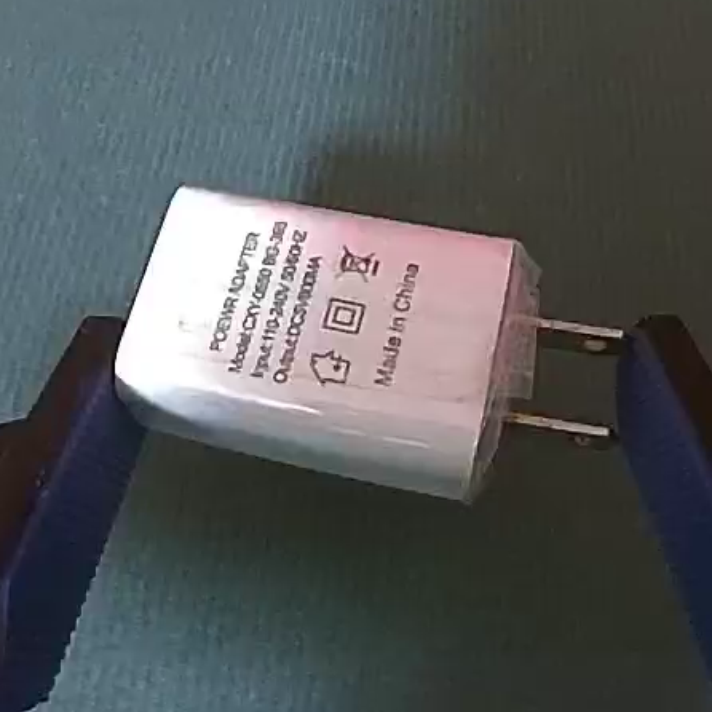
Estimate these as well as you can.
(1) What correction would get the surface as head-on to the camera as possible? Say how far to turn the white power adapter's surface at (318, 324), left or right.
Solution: Turn it 7° right.
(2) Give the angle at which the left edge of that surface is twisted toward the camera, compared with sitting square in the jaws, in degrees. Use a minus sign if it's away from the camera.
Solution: -4
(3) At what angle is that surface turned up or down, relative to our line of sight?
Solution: 19° up.
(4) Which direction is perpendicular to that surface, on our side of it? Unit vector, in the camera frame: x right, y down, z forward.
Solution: (-0.08, -0.29, -0.95)
